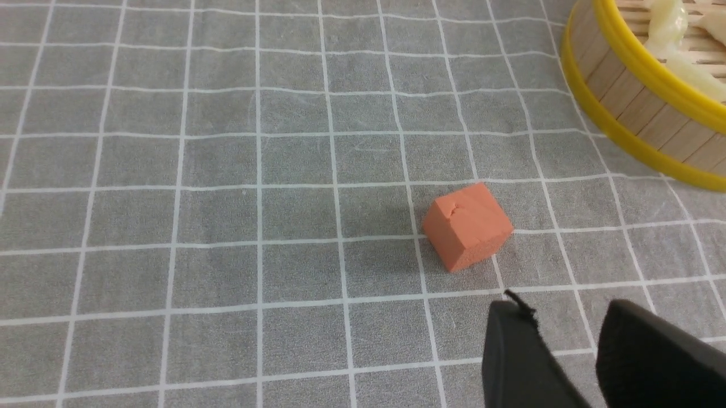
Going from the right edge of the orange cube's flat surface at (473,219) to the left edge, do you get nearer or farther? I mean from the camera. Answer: nearer
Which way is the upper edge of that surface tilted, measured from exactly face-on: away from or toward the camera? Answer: away
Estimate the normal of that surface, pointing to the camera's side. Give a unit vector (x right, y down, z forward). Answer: [0.11, -0.50, -0.86]
